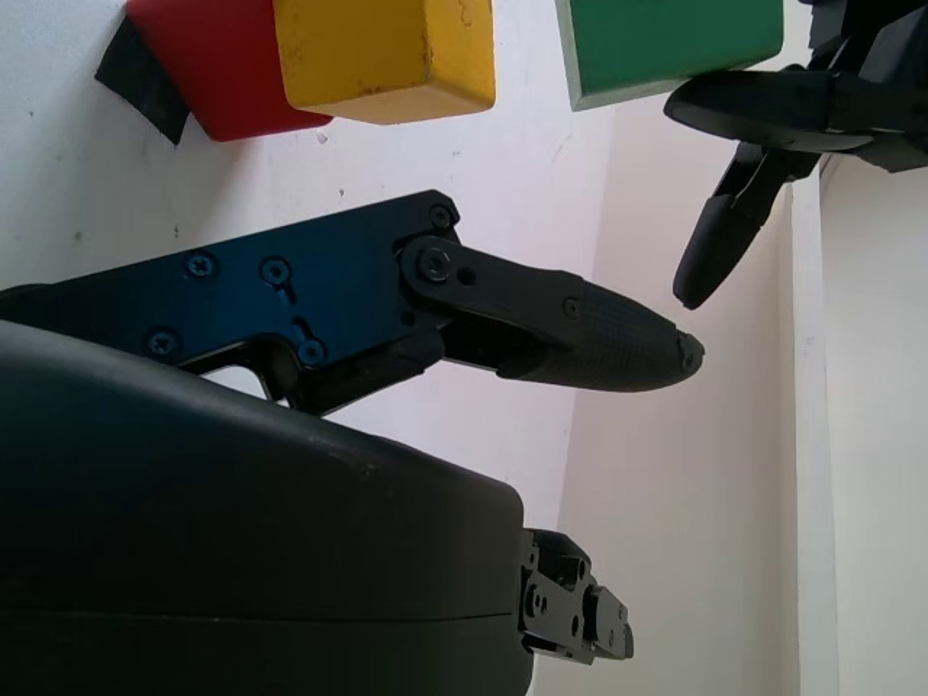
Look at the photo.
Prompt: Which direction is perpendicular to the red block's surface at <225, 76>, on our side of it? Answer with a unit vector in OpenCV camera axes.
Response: x=-0.25, y=0.77, z=-0.59

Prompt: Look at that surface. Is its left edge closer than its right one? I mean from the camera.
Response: nope

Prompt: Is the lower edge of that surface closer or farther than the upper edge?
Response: farther

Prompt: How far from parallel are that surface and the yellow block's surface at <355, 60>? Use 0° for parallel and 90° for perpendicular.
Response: 36 degrees

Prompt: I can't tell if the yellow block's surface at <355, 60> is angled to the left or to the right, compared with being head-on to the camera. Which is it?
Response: to the left

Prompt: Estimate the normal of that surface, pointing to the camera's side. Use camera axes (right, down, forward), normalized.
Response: x=-0.36, y=0.24, z=-0.90

